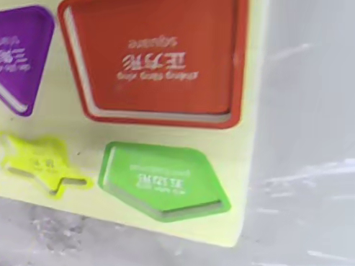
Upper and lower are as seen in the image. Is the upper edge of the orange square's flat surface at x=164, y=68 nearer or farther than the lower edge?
Nearer

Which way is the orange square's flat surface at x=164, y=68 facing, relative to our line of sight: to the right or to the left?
Left

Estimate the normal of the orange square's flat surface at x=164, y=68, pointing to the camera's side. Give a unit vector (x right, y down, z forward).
(-0.27, 0.68, -0.68)

